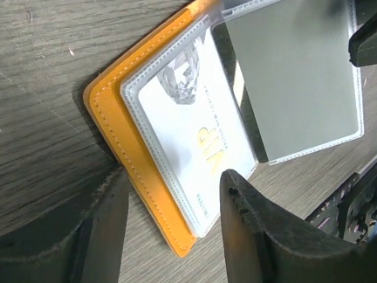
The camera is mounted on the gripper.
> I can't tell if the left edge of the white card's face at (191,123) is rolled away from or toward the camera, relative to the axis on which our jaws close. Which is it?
Toward.
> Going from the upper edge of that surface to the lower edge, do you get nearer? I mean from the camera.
No.
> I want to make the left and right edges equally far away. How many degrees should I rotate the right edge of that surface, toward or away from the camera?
Turn it toward the camera by 47 degrees.
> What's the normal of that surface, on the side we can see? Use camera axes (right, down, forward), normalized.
(0.71, 0.26, -0.66)
